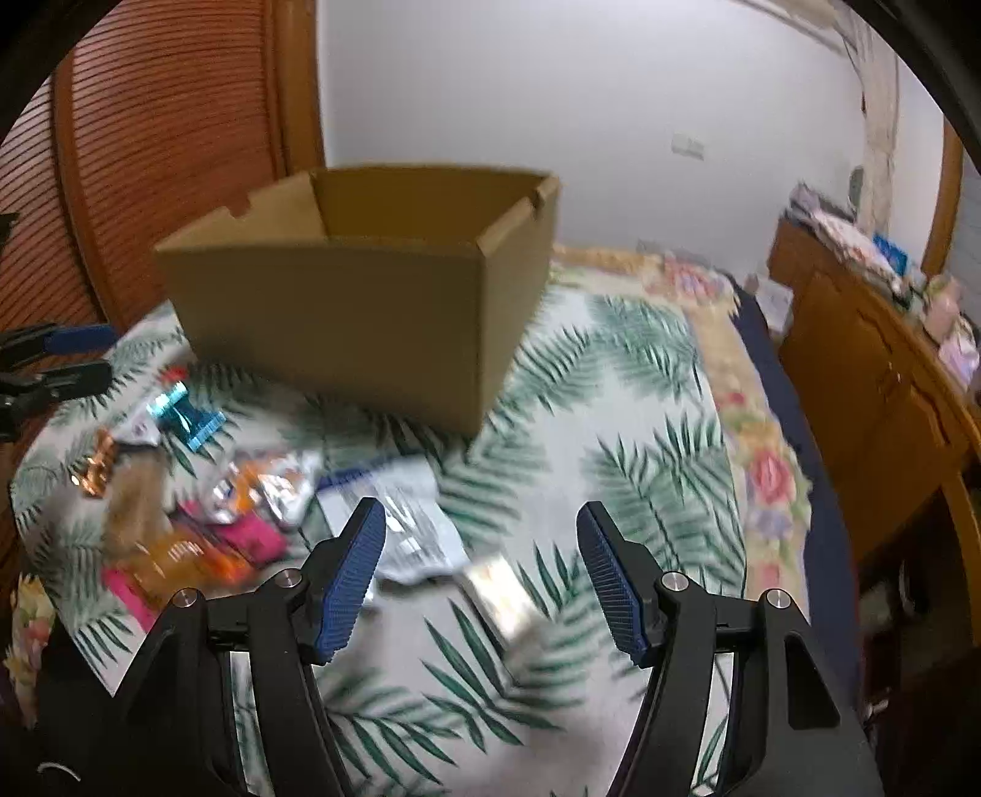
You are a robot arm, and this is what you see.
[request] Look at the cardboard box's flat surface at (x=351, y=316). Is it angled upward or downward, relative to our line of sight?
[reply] Down.
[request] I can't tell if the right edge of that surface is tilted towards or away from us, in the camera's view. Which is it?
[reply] Towards.
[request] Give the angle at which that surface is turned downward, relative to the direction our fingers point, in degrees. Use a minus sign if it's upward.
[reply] 32
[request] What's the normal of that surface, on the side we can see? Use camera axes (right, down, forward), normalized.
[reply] (-0.30, 0.68, -0.67)
